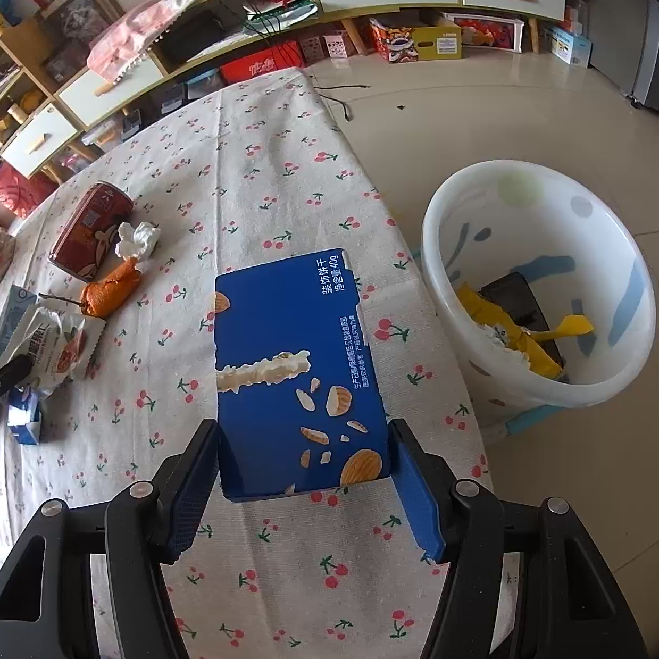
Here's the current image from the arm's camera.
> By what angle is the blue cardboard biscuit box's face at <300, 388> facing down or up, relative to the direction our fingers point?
35° up
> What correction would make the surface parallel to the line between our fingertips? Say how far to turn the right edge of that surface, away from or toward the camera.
turn it 8° away from the camera
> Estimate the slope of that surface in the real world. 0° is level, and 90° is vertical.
8°
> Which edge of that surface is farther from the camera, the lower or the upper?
upper
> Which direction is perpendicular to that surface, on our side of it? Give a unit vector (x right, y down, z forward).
(-0.07, -0.38, -0.92)
